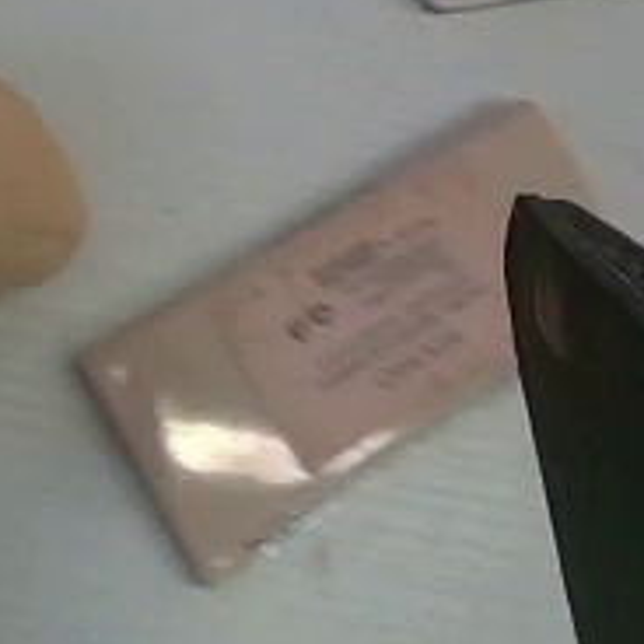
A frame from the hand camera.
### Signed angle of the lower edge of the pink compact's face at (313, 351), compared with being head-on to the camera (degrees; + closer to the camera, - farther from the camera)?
6

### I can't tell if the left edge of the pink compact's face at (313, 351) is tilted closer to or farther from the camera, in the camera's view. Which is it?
Closer.

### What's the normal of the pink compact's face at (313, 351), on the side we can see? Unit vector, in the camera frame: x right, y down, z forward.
x=0.32, y=-0.12, z=-0.94

